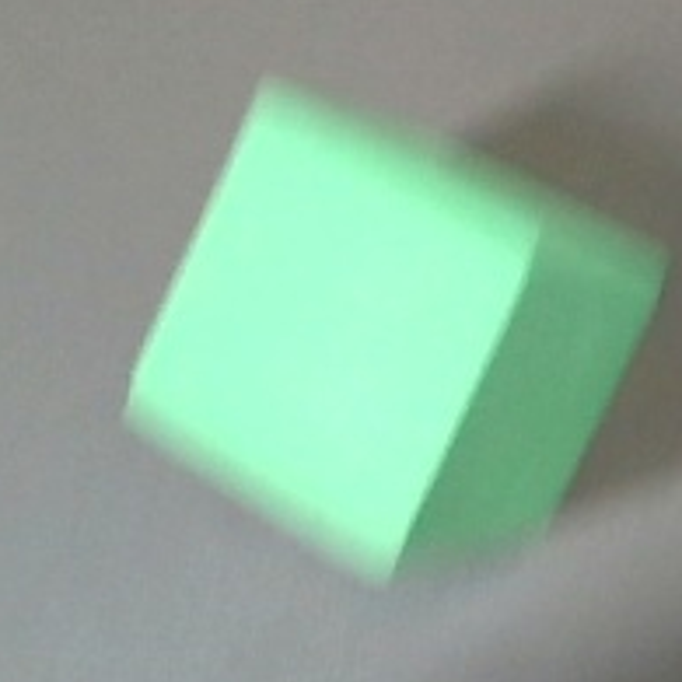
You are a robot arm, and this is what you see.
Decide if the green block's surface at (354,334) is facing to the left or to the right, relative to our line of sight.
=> To the left.
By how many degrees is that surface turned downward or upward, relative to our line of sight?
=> Upward by 3 degrees.
